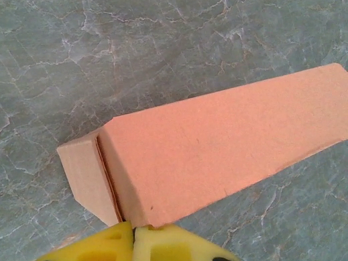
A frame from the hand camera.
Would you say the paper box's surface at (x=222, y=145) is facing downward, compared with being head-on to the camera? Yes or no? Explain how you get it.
Normal (right, down, forward): x=0.42, y=-0.42, z=-0.80
Result: no

